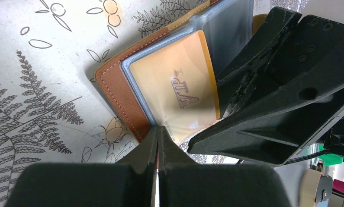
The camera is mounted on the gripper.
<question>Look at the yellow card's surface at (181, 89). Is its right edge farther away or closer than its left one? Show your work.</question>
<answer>Normal (right, down, forward): [0.38, 0.48, -0.79]
Result: farther away</answer>
